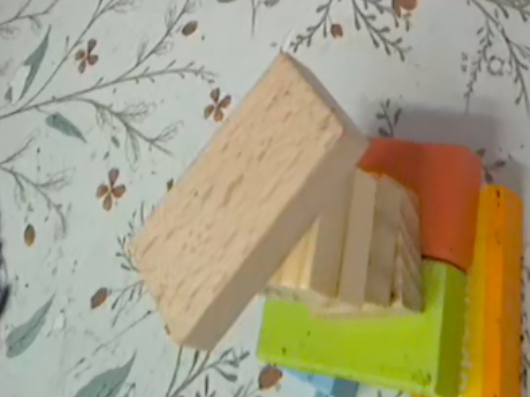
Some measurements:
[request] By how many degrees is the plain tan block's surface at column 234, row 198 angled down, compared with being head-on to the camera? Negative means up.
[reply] -16
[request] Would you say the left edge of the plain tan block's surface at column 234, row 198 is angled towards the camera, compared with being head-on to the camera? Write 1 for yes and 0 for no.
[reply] 0
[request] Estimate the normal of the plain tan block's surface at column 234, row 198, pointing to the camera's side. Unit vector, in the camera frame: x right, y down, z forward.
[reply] (-0.52, -0.22, -0.83)
